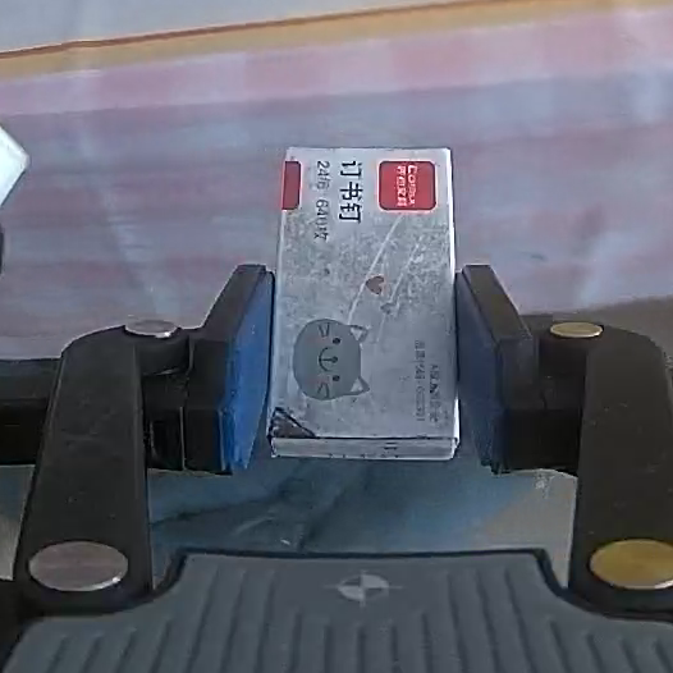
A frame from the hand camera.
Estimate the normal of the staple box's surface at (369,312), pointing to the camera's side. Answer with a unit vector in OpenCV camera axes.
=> x=-0.06, y=-0.37, z=-0.93
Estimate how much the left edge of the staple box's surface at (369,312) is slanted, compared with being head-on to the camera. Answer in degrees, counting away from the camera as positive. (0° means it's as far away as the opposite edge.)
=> 2
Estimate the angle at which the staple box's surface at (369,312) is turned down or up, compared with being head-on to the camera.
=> Up by 23°.
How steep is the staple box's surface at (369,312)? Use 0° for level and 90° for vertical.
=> 4°.
